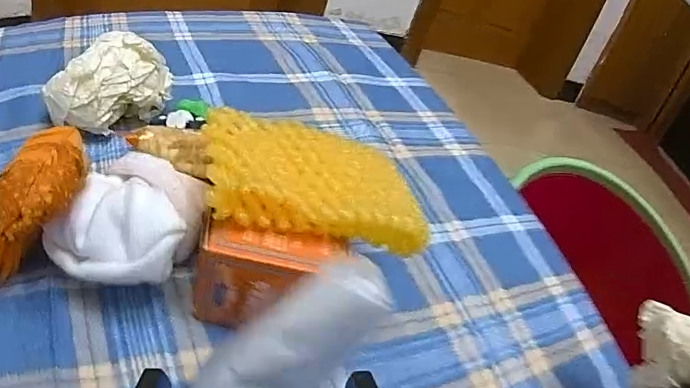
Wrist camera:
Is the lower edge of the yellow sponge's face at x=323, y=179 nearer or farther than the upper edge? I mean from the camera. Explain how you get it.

Normal (right, down, forward): (0.38, -0.73, -0.56)
Result: Nearer.

